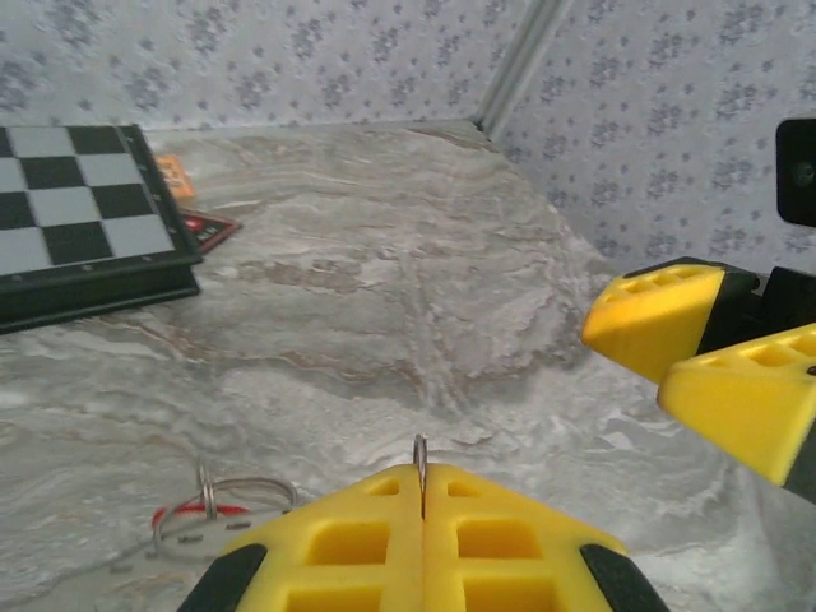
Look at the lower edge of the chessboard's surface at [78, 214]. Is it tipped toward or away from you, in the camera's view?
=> toward
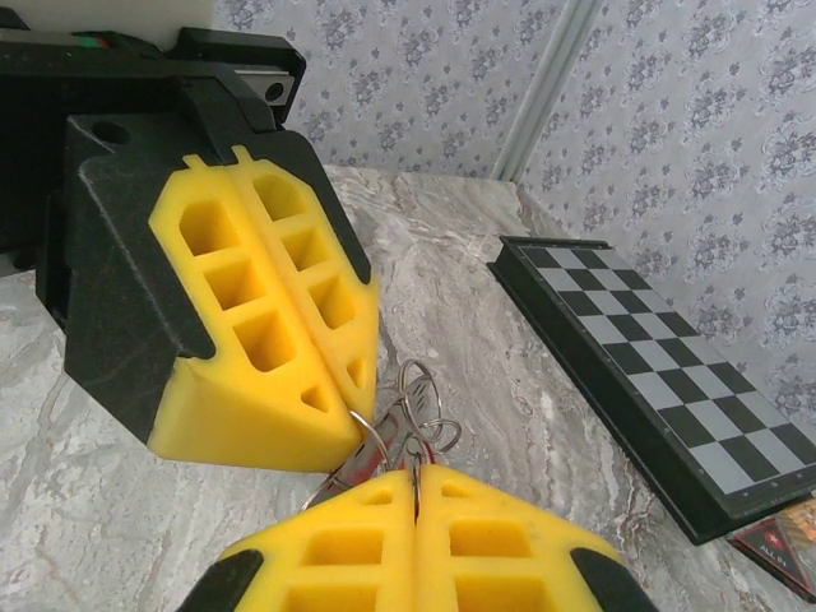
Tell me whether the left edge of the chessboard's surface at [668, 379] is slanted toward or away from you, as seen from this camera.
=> toward
